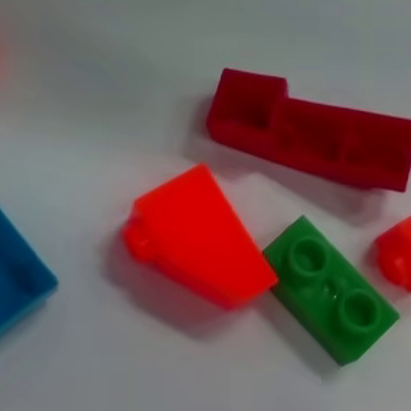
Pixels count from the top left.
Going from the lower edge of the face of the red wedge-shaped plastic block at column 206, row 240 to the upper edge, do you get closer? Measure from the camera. No
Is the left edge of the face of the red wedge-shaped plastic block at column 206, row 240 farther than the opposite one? No
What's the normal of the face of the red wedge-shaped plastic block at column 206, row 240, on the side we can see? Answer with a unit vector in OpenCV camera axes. (0.15, -0.25, -0.96)
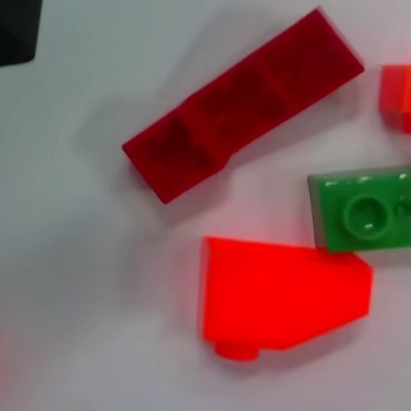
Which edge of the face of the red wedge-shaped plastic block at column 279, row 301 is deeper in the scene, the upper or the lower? Lower
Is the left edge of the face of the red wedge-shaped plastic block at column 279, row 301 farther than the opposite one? No
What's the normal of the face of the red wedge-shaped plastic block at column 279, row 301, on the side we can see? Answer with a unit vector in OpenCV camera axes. (0.09, 0.15, -0.98)
